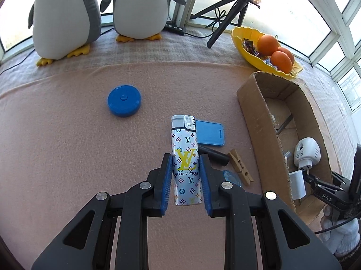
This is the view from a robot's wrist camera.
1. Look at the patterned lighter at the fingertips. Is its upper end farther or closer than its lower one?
Farther.
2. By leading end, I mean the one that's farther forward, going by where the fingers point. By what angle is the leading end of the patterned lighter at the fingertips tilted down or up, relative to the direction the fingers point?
Up by 51°.
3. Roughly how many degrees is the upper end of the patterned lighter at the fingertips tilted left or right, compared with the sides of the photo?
Left by 2°.
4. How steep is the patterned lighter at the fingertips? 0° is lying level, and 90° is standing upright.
4°.
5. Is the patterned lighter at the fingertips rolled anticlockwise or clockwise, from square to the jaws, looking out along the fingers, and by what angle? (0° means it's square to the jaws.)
Anticlockwise by 3°.
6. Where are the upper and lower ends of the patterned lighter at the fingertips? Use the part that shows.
(184, 114) and (187, 205)
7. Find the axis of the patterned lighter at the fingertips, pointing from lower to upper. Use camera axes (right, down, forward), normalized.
[-0.02, -0.95, 0.31]
